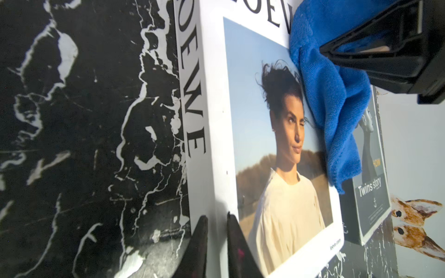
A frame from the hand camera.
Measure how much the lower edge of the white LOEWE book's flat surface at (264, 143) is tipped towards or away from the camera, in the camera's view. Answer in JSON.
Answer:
{"direction": "towards", "degrees": 7}
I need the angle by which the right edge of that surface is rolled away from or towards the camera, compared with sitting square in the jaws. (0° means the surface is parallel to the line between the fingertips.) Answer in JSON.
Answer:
{"direction": "away", "degrees": 33}
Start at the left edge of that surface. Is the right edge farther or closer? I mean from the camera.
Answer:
Farther.
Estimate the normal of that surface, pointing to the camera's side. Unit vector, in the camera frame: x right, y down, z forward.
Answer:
[0.56, -0.09, -0.82]
